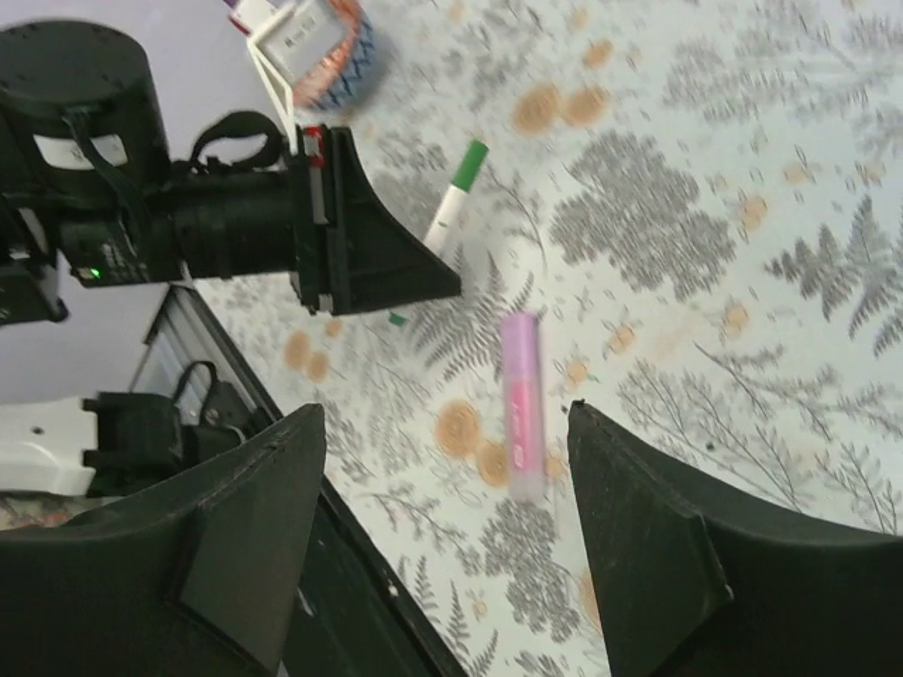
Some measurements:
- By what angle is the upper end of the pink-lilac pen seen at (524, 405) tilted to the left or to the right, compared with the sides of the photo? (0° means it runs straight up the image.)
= to the left by 4°
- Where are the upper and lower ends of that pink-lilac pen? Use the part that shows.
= (518, 313) and (530, 501)
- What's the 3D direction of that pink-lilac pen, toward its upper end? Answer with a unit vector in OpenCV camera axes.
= (-0.04, -0.97, 0.24)
